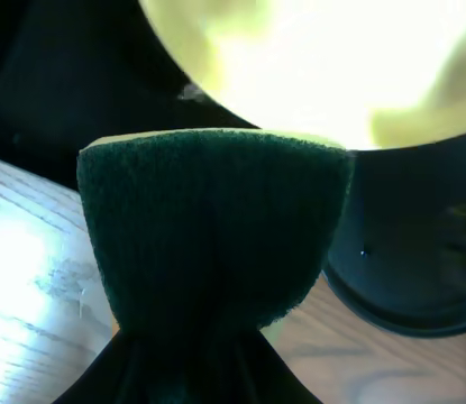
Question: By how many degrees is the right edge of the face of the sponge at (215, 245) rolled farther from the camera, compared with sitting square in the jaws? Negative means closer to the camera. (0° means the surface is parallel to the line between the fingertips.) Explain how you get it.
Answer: Normal (right, down, forward): [0.20, 0.18, -0.96]
Line between the fingertips: [0.99, 0.01, 0.13]
Result: 5

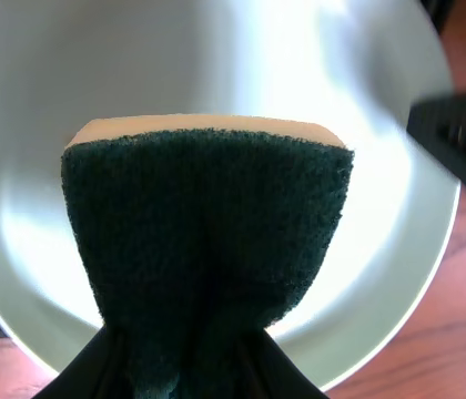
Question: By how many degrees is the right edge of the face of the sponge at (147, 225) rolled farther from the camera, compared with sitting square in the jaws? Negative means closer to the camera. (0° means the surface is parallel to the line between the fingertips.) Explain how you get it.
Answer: Normal (right, down, forward): [0.14, 0.29, -0.95]
Line between the fingertips: [0.99, 0.01, 0.15]
Result: 0

